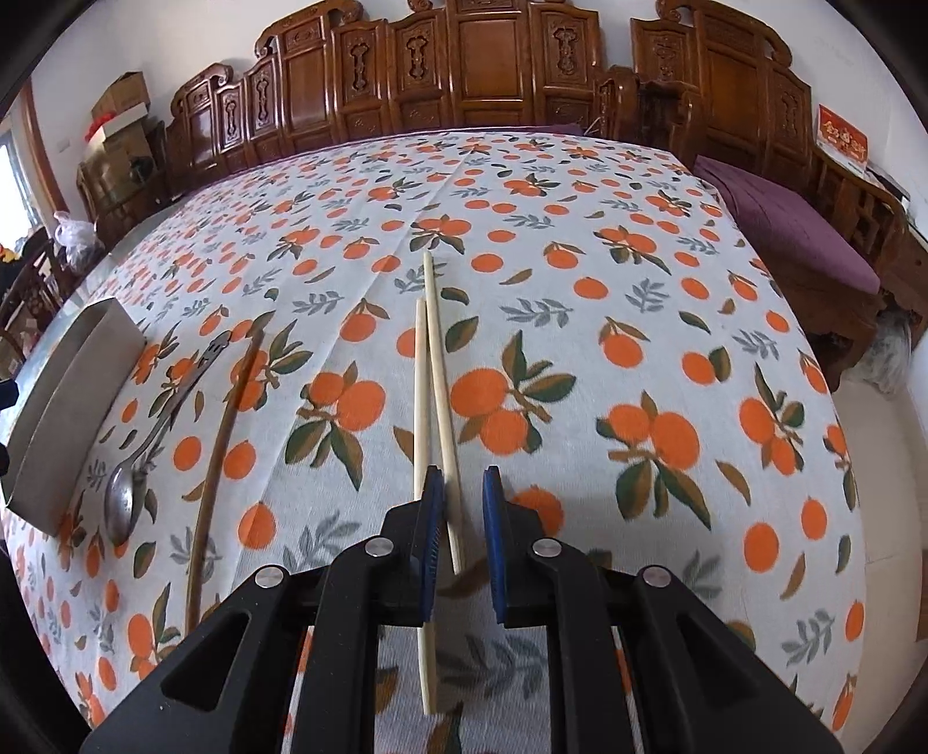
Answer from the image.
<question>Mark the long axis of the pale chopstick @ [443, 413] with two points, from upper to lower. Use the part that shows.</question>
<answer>[427, 251] and [462, 574]</answer>
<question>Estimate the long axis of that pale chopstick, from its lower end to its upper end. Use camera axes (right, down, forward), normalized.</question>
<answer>(-0.12, -0.78, 0.62)</answer>
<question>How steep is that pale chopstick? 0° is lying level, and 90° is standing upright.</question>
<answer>1°</answer>
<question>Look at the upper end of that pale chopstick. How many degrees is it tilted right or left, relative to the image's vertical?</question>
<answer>Left by 6°</answer>
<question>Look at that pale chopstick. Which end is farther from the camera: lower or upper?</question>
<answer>Upper</answer>
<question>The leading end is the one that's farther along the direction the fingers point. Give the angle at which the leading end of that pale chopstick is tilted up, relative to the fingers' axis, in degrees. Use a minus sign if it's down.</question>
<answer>39</answer>
